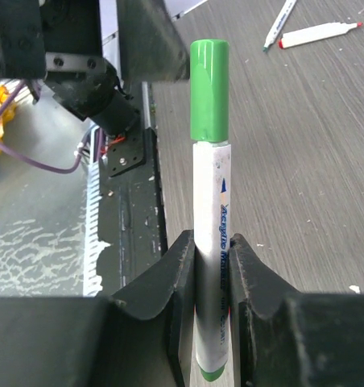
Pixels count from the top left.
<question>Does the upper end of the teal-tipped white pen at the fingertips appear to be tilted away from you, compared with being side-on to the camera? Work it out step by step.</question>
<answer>Ends: upper (211, 39); lower (211, 380)
Axis, lower to upper (right, down, forward): [-0.02, -0.98, -0.21]
Result: no</answer>
